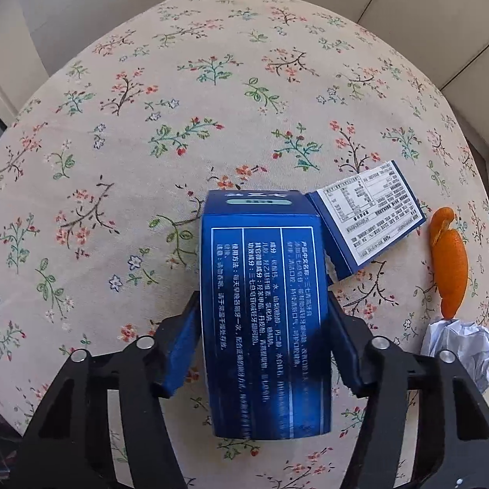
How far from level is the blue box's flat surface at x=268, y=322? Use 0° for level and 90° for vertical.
9 deg
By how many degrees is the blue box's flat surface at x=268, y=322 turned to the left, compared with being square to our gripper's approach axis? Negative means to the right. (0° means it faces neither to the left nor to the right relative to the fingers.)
-4
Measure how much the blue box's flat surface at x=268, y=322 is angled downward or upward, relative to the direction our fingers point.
upward by 31 deg
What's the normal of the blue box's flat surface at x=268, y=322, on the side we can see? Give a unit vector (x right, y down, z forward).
(-0.01, -0.25, -0.97)
